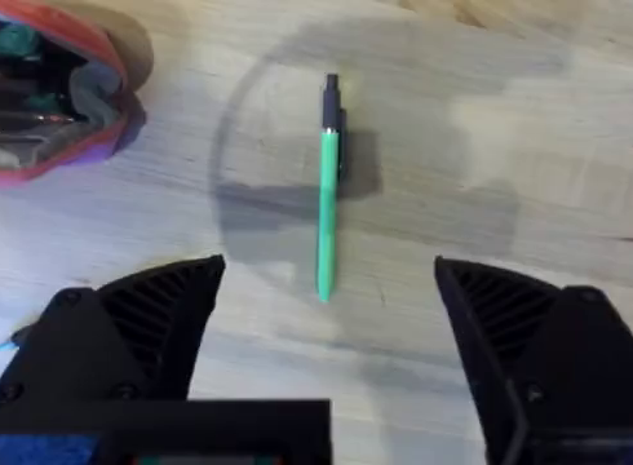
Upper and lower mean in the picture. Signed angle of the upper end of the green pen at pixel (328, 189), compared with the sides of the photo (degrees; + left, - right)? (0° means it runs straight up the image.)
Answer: -3
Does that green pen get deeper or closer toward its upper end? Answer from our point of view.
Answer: Closer.
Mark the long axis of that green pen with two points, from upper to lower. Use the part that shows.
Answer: (334, 74) and (323, 301)
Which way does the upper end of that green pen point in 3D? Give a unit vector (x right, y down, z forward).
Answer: (0.04, -0.95, -0.31)
